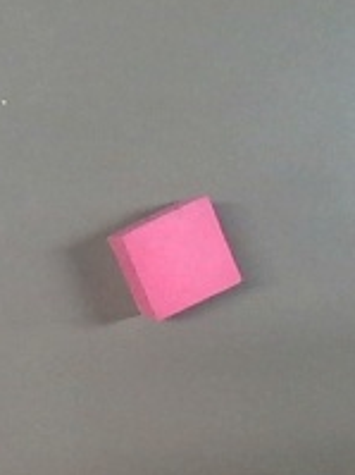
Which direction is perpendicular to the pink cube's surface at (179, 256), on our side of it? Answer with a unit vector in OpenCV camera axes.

[0.20, -0.01, -0.98]

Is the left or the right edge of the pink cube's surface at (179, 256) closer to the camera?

Left

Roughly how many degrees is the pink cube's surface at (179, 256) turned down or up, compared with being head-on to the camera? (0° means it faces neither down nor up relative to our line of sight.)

1° down

